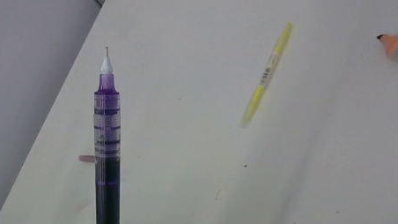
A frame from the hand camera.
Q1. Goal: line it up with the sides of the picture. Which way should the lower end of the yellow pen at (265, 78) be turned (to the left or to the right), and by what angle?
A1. Turn it 25 deg right.

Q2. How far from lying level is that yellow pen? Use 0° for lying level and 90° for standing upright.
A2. 0 deg.

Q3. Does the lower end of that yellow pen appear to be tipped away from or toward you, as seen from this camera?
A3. Toward.

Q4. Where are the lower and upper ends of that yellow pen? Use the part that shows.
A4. (243, 126) and (291, 23)

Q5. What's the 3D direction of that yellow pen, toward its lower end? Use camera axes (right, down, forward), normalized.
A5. (-0.38, 0.84, -0.39)

